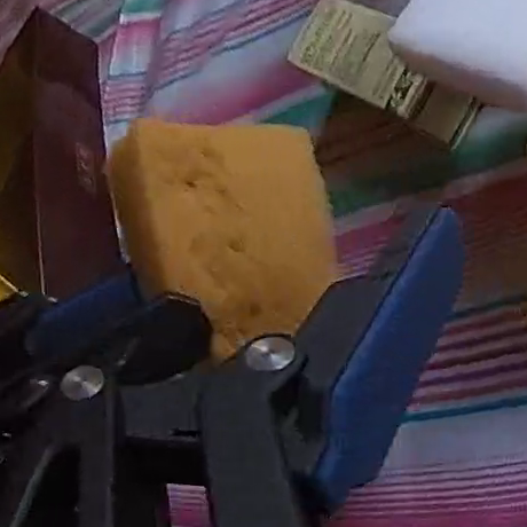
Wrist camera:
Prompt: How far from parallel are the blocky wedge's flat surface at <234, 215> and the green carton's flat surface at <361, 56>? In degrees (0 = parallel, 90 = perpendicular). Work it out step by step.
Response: Normal (right, down, forward): [0.28, -0.17, -0.95]
Other normal: [-0.74, -0.23, -0.64]
Result: 64 deg

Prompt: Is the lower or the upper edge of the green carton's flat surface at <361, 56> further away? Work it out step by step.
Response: Normal (right, down, forward): [-0.74, -0.23, -0.64]
Result: The upper edge

